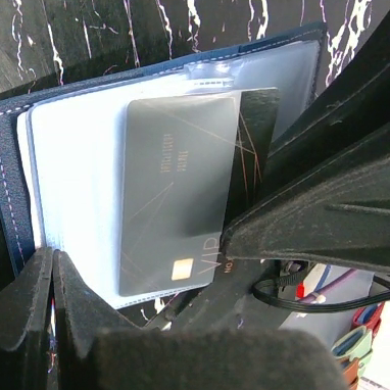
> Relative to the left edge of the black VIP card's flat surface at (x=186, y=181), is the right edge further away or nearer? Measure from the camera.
Further away.
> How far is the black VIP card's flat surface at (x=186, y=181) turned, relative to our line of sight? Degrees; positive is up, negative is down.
-29
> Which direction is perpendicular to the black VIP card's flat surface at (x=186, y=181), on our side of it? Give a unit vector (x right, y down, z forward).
x=0.39, y=0.48, z=-0.79
